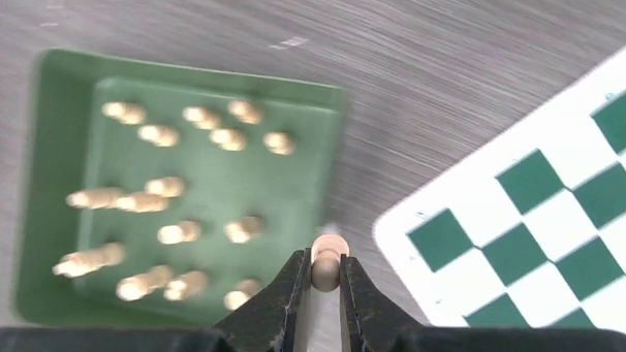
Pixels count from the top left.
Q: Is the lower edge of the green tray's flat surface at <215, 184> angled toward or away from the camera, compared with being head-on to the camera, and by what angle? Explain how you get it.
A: Normal (right, down, forward): (-0.14, -0.02, -0.99)
Result: 0°
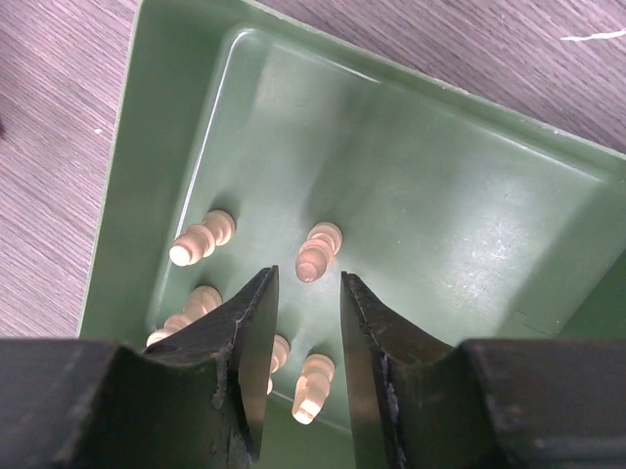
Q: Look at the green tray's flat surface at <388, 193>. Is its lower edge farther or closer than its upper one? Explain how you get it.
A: Normal (right, down, forward): (-0.19, 0.33, -0.93)
Result: farther
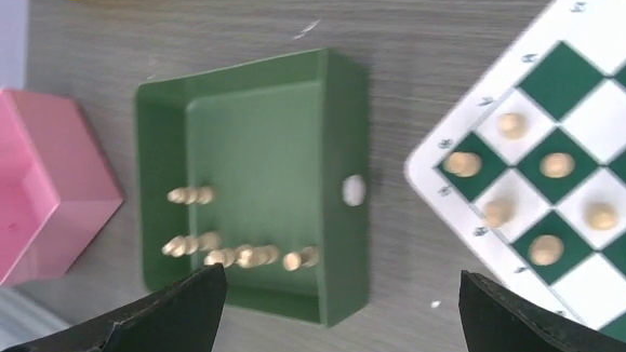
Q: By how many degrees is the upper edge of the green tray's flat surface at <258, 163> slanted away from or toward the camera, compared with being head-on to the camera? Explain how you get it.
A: Normal (right, down, forward): (-0.53, -0.02, -0.85)
Result: away by 3°
